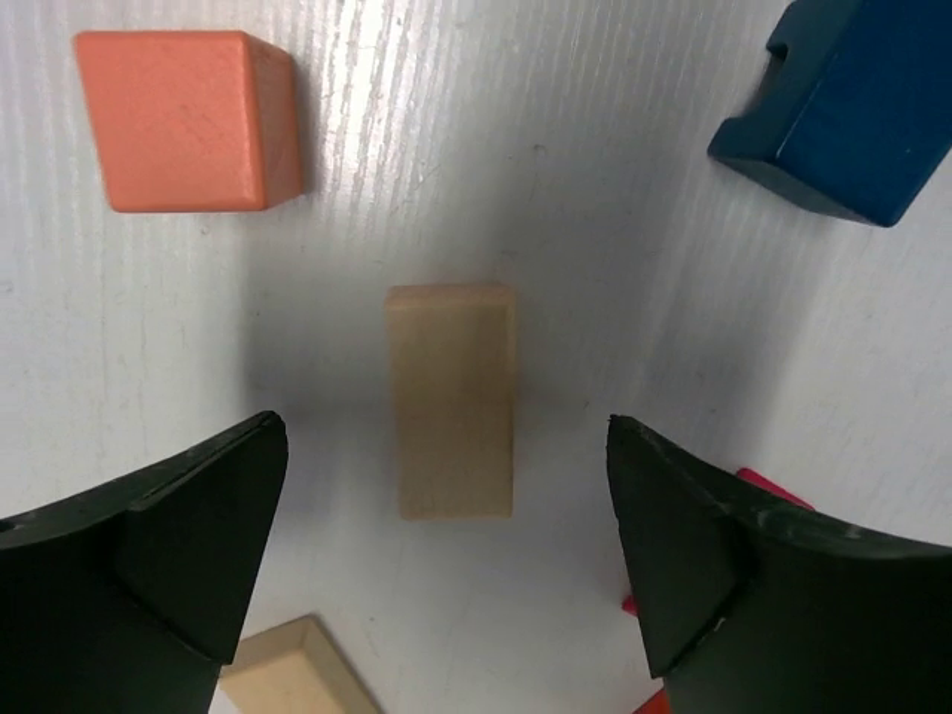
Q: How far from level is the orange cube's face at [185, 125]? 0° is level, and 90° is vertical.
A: 1°
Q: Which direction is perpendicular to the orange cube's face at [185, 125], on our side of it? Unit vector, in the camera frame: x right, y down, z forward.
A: x=0.05, y=0.36, z=-0.93
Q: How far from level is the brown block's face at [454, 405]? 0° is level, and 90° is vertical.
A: 0°
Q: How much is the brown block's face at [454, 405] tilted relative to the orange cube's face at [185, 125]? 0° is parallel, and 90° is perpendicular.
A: 1°
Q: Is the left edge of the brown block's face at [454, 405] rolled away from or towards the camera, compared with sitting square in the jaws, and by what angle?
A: towards the camera by 1°
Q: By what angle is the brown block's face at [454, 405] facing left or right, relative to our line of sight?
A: 0°
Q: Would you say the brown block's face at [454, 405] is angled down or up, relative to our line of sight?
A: down
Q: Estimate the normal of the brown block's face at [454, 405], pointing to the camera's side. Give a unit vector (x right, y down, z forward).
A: x=0.03, y=0.36, z=-0.93
